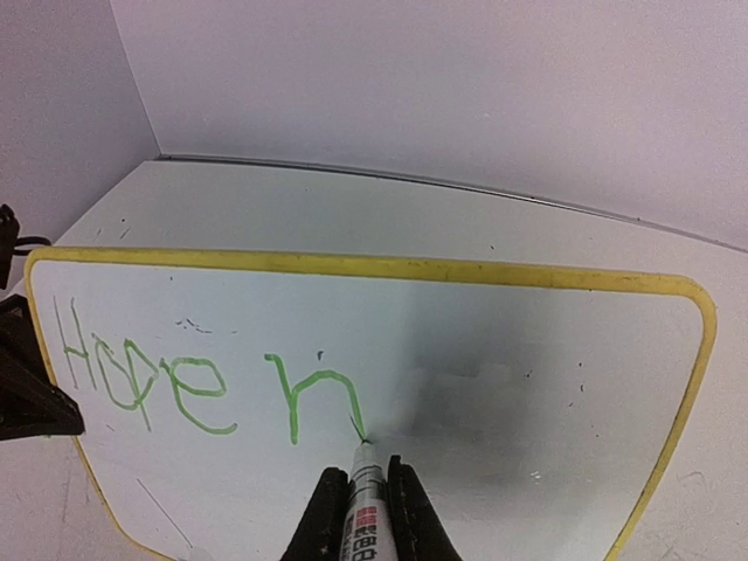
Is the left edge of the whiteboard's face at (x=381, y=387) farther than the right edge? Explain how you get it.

Normal (right, down, forward): (-0.16, 0.31, -0.94)
Result: Yes.

